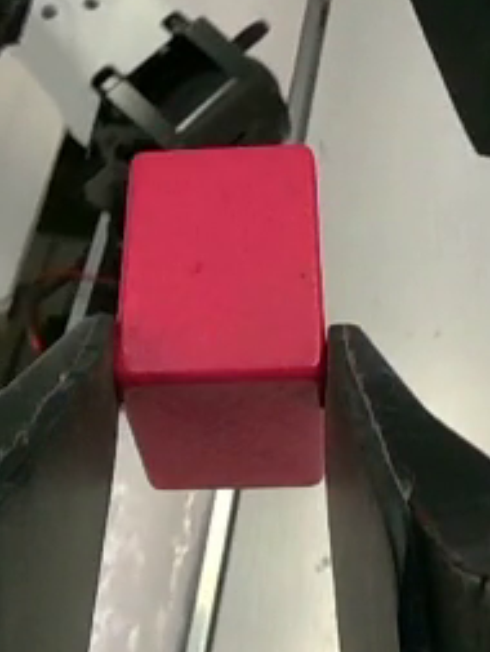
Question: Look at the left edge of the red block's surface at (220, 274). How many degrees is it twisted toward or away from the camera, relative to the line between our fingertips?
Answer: away from the camera by 2°

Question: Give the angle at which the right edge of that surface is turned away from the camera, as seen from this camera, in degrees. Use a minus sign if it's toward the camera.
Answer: -5

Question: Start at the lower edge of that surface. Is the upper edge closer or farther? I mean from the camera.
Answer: farther

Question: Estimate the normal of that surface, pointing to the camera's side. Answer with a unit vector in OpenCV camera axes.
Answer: (-0.06, -0.50, -0.86)

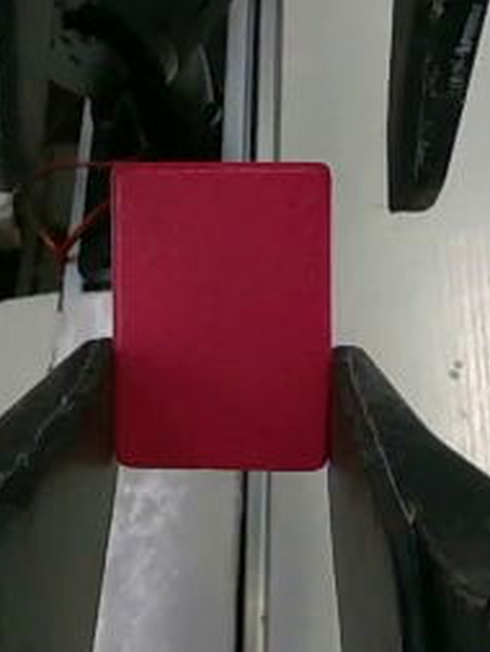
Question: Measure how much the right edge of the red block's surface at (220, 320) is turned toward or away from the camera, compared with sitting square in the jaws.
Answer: 0°

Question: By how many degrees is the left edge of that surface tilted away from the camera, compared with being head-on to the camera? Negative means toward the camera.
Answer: 3

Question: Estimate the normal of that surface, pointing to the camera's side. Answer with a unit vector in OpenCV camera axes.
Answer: (-0.03, 0.11, -0.99)

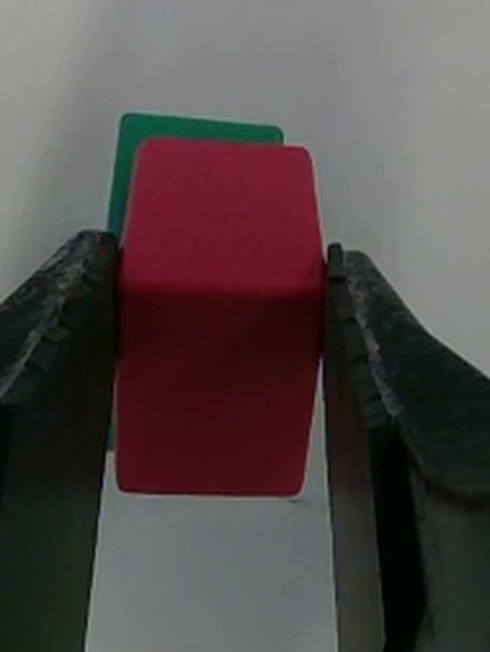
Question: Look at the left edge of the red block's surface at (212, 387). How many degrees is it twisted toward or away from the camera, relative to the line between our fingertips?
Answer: toward the camera by 3°

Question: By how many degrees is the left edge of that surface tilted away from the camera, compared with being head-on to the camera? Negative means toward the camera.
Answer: -1

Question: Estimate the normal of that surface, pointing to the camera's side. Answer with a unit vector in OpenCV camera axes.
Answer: (0.03, 0.60, -0.80)

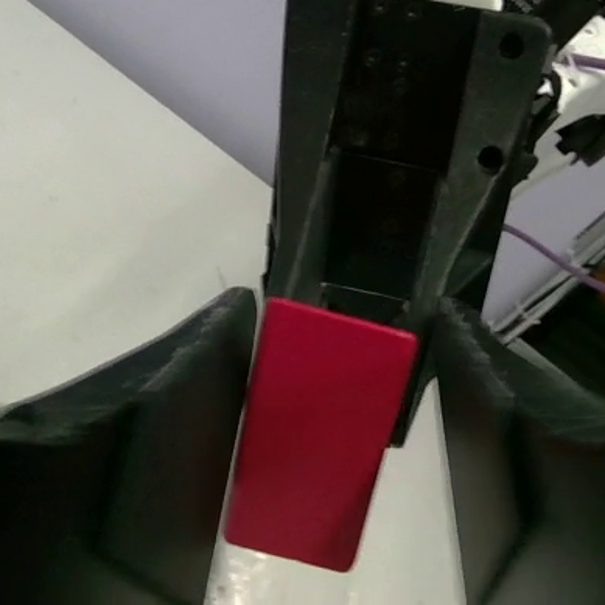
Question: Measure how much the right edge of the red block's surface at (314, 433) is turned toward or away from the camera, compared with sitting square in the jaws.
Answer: toward the camera by 2°

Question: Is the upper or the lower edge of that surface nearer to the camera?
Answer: the upper edge

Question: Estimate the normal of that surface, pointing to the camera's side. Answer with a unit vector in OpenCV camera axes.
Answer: (-0.13, 0.33, -0.93)

